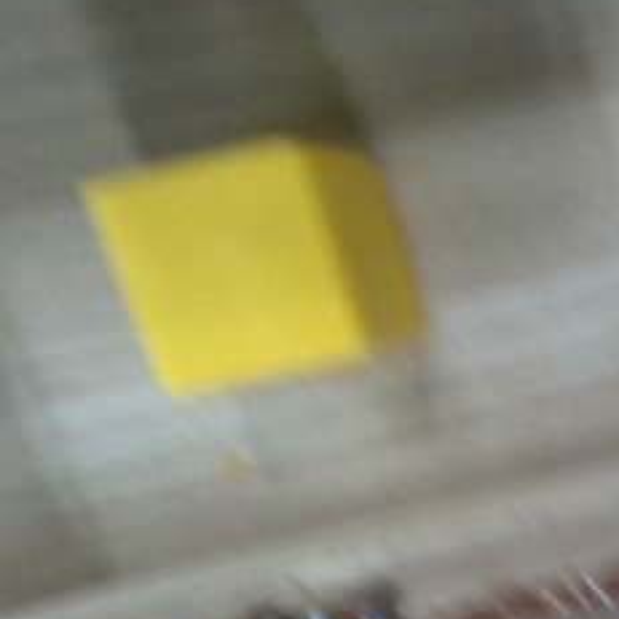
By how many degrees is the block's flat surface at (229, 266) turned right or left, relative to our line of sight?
26° left
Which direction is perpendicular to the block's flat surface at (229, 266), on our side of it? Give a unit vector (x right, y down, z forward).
[-0.39, 0.05, -0.92]
